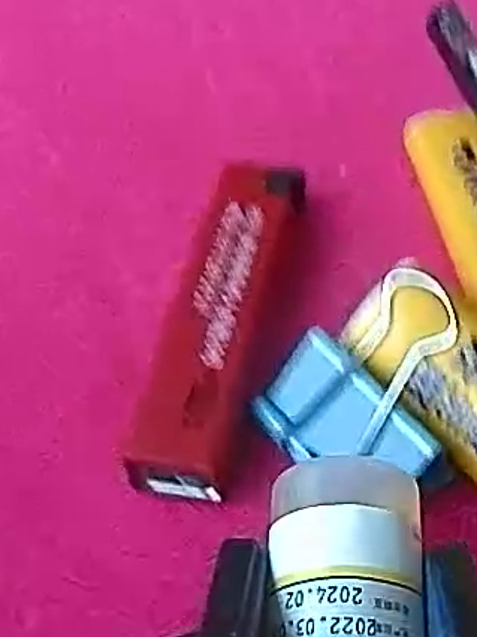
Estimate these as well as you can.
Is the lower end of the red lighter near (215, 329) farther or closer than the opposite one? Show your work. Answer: Ends: lower (167, 500); upper (267, 159)
Axis, upper to lower (right, down, forward): x=-0.21, y=0.75, z=-0.63
Result: closer
